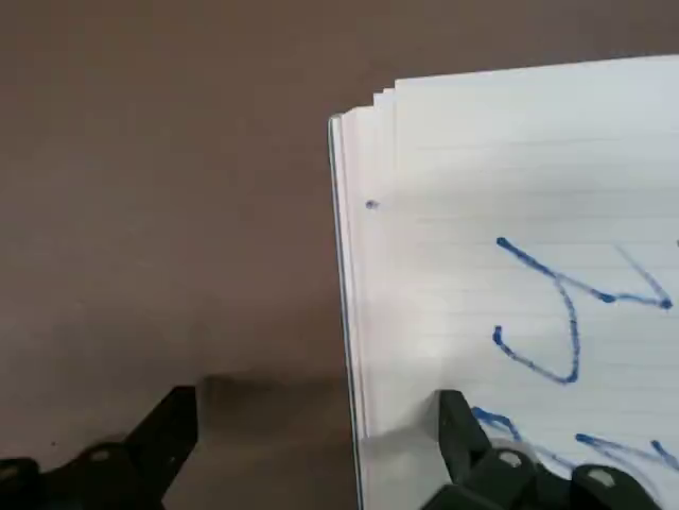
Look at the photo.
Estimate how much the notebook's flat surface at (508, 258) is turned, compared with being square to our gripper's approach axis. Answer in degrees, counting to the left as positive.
5
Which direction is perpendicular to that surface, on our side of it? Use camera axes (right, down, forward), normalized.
(-0.11, 0.04, -0.99)
